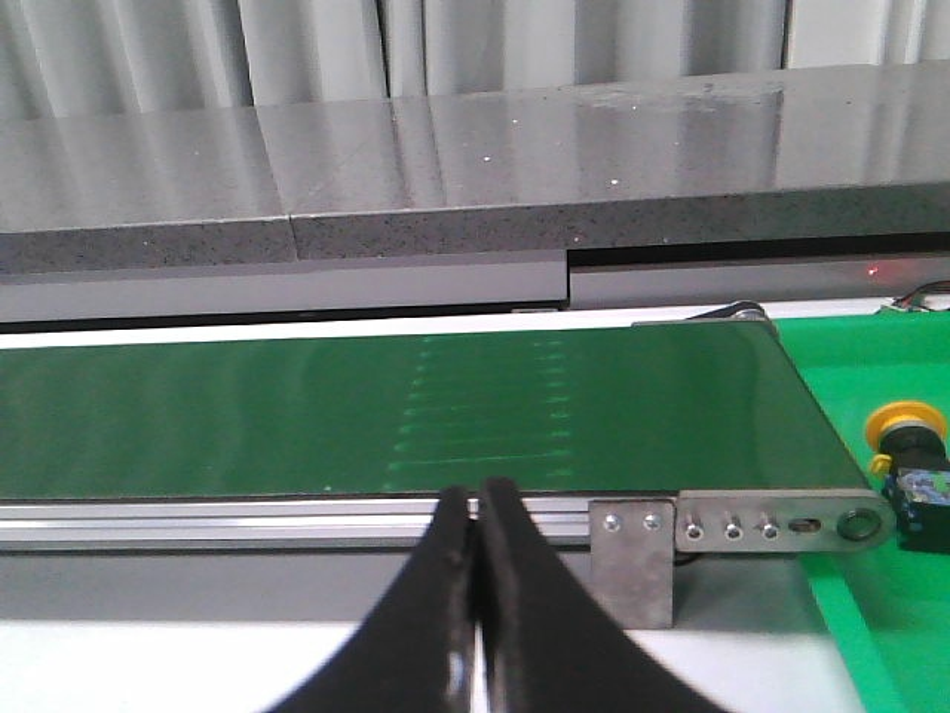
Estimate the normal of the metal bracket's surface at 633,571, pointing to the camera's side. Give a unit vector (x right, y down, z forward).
[-0.10, 0.48, -0.87]
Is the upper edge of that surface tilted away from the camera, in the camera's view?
no
